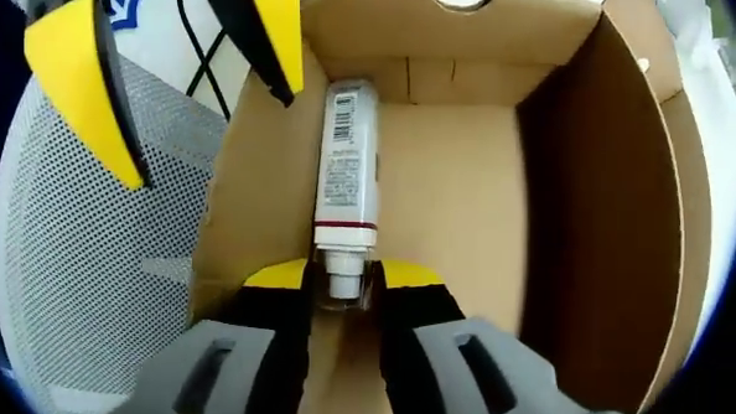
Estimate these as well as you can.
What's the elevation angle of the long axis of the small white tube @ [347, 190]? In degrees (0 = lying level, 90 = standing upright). 9°
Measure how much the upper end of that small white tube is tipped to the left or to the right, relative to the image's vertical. to the right by 1°
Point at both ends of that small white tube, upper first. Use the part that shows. [349, 80] and [344, 299]
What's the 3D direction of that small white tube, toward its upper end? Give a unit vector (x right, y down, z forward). [0.01, -1.00, 0.06]
